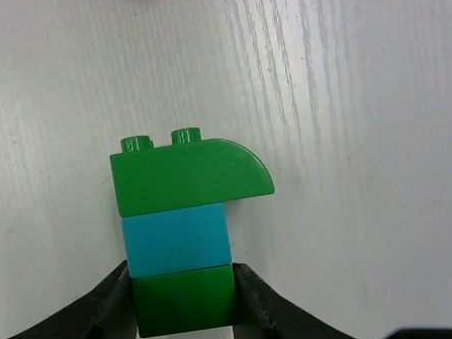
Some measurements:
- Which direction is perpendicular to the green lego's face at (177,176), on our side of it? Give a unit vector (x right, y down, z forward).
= x=0.13, y=-0.04, z=-0.99
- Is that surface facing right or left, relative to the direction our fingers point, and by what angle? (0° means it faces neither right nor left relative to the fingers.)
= Right by 4 deg
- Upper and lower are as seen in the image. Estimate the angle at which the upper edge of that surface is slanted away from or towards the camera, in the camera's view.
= Away from the camera by 1 deg
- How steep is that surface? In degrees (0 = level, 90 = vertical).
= 4 deg
